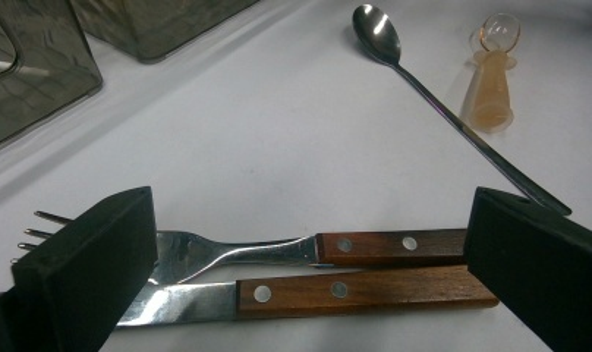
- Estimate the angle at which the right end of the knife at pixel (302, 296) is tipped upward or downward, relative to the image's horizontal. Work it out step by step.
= Ends: right (492, 282); left (119, 309)
Result: 4° up.
